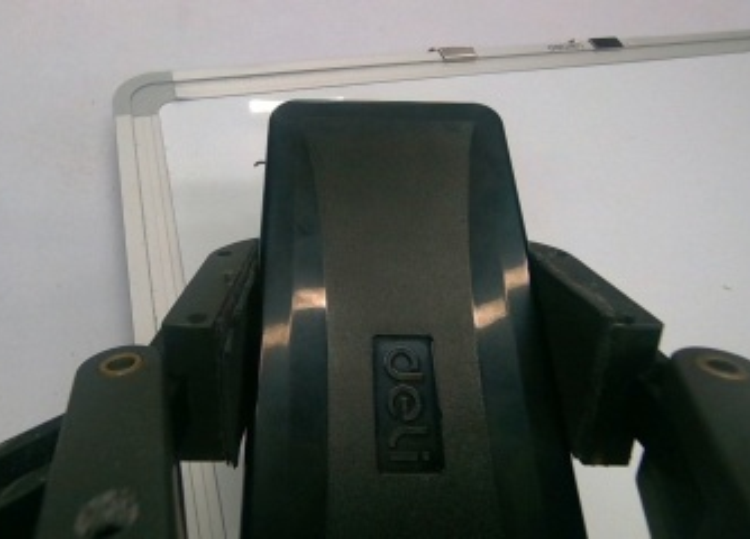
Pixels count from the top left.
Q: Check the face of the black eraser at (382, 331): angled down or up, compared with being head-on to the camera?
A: up
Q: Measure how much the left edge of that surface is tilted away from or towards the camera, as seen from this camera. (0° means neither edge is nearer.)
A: 8° towards
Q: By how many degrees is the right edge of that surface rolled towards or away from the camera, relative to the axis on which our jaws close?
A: 2° away
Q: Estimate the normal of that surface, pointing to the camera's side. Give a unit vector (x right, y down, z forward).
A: x=0.11, y=-0.47, z=-0.88
